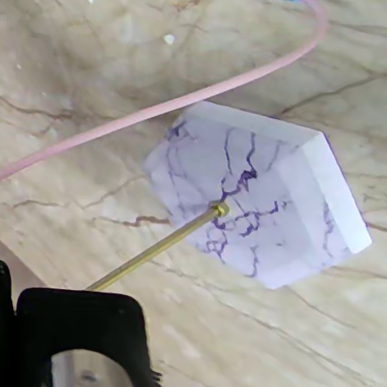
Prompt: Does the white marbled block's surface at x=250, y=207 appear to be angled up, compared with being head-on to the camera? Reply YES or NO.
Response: NO

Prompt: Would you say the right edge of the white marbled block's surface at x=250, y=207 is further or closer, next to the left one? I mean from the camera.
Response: Closer

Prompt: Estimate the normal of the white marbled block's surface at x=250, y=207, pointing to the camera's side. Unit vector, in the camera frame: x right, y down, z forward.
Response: x=-0.63, y=0.49, z=-0.60

